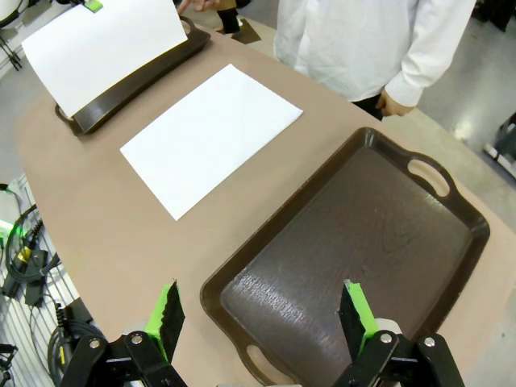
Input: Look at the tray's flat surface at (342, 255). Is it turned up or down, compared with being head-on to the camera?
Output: Up.
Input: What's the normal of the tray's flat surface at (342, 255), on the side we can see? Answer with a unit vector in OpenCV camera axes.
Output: x=-0.10, y=-0.42, z=-0.90
